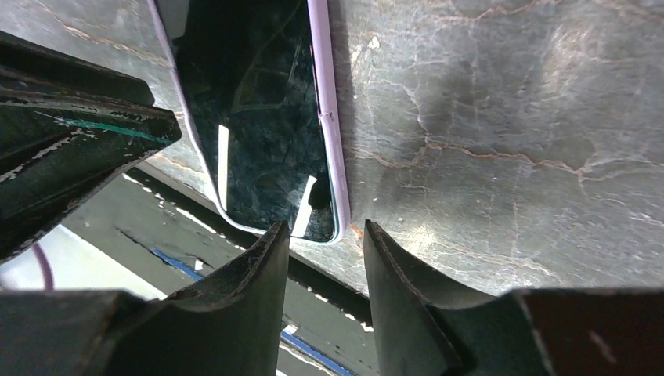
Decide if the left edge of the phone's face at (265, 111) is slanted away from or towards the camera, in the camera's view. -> Away
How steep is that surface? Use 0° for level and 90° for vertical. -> 1°
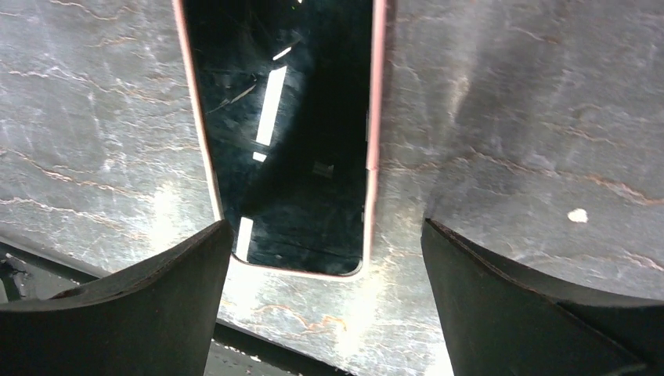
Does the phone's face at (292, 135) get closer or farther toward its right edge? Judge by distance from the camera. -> Closer
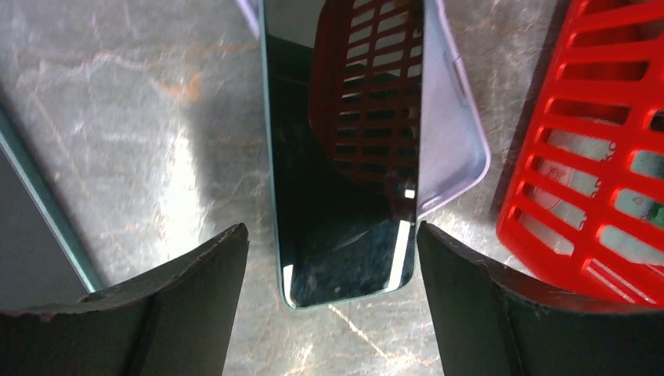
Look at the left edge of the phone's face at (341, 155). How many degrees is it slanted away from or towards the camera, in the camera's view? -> Towards by 13°
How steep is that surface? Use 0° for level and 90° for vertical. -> 4°
